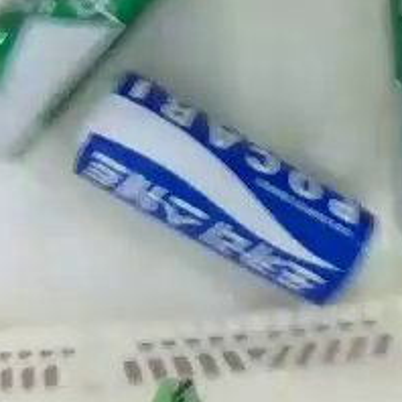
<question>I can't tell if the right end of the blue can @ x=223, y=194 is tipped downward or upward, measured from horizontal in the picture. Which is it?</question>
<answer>down</answer>
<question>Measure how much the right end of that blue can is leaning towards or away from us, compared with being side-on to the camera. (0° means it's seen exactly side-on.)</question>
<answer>away by 7°</answer>
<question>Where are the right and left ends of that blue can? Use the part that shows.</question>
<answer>x=355, y=270 and x=92, y=116</answer>
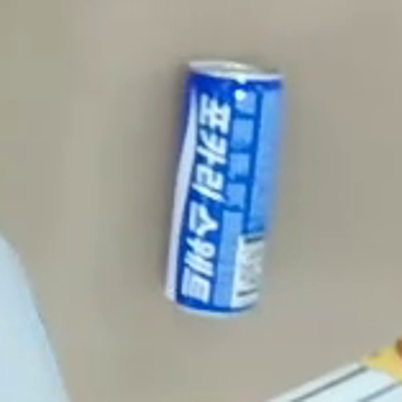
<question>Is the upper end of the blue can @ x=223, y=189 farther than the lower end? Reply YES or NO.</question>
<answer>NO</answer>
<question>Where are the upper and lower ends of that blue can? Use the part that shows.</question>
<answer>x=236, y=64 and x=207, y=314</answer>
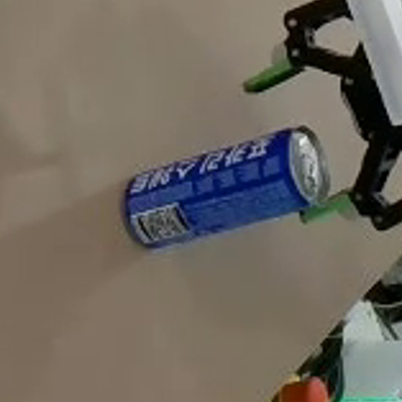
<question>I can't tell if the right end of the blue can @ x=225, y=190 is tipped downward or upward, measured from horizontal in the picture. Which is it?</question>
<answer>up</answer>
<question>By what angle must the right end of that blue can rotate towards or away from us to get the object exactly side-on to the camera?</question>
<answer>turn it away from us by 29°</answer>
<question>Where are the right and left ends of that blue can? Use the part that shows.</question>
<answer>x=326, y=162 and x=124, y=219</answer>
